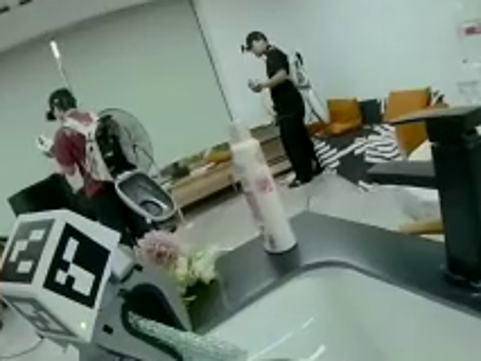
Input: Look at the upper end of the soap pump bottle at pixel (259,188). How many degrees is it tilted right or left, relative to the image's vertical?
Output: 21 degrees left
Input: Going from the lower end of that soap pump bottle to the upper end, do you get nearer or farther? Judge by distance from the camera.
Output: Nearer
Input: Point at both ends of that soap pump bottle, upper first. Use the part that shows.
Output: (235,123) and (283,251)
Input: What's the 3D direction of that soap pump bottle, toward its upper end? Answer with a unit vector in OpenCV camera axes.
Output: (-0.36, -0.93, -0.12)
